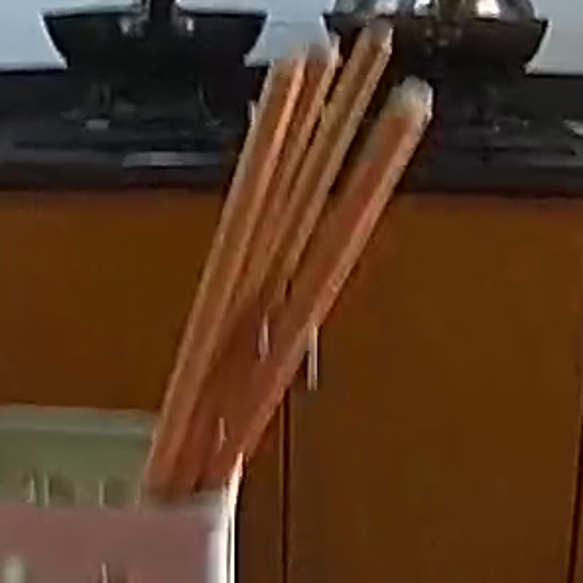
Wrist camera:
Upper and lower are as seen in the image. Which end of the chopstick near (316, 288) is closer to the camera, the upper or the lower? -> Upper
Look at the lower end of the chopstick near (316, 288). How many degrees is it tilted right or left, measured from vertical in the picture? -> Left by 27°
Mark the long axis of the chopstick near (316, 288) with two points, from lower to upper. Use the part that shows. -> (209, 493) and (422, 83)
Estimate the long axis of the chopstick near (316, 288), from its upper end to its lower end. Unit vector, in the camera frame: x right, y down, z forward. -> (-0.40, 0.78, 0.48)
